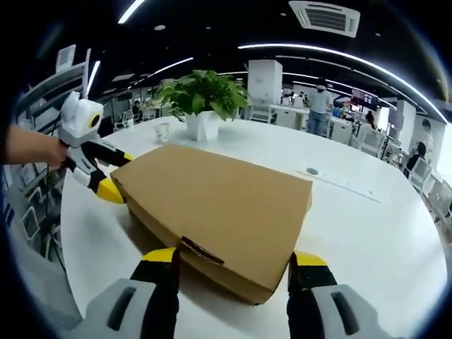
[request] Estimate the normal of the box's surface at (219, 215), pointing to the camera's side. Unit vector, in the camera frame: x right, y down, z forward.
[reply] x=-0.02, y=-0.88, z=-0.48
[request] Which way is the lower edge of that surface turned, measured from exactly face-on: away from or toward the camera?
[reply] toward the camera
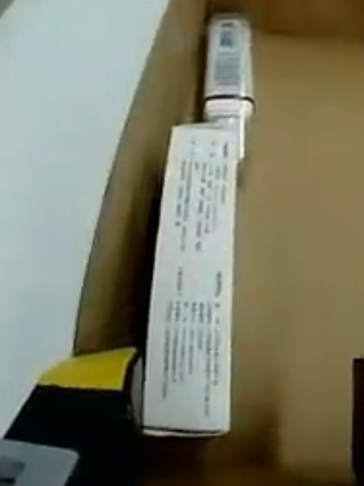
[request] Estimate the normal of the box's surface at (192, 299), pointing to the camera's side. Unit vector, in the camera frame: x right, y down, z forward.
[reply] x=-0.07, y=-0.38, z=-0.92
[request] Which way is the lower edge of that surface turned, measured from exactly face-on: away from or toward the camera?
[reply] toward the camera
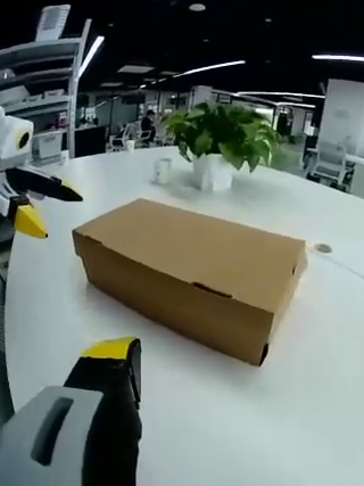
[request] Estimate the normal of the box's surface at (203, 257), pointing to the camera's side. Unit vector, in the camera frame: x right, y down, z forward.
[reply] x=-0.02, y=-0.88, z=-0.48
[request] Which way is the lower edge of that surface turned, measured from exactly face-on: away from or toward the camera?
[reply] toward the camera
